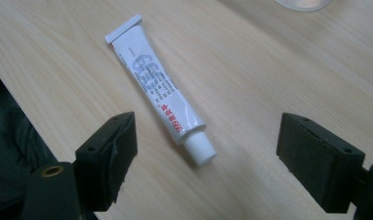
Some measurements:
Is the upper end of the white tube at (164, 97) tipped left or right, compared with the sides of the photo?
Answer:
left
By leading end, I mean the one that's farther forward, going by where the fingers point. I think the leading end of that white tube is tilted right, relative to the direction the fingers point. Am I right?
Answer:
no
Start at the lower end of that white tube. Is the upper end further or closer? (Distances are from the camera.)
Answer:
further
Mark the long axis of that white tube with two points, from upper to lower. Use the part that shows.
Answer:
(117, 26) and (207, 162)
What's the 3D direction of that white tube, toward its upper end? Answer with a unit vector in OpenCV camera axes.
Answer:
x=-0.52, y=-0.75, z=0.41
